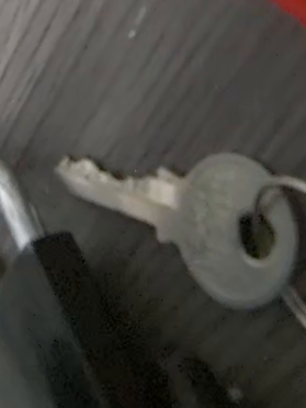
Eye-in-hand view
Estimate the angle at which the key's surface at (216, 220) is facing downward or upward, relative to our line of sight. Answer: 10 degrees down
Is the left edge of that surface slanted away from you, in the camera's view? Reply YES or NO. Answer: YES
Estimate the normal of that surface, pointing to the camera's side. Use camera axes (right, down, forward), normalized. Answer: x=-0.64, y=0.12, z=-0.76
